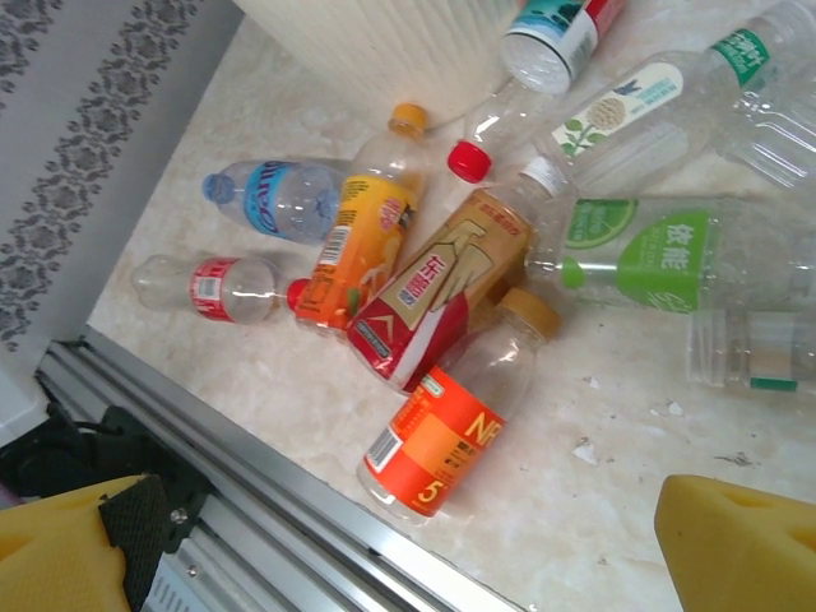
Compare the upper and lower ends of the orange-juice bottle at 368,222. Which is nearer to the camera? lower
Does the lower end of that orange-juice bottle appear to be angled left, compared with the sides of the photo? yes
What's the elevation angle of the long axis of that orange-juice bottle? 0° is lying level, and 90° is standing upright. 7 degrees
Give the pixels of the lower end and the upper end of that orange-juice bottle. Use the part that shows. 325,332 and 415,105
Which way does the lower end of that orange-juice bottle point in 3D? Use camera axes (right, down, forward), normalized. x=-0.31, y=0.89, z=-0.33
